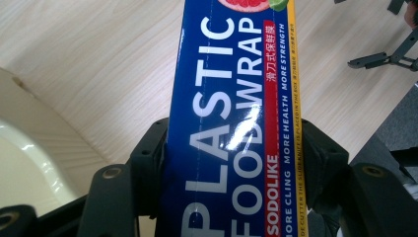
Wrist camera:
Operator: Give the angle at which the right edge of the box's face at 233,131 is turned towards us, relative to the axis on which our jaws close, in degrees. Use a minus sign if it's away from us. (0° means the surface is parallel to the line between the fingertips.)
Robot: -1
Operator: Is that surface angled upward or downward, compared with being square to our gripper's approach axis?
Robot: up
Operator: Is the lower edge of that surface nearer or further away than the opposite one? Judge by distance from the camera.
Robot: nearer
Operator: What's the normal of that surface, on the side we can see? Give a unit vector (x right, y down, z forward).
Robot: (0.02, -0.28, -0.96)
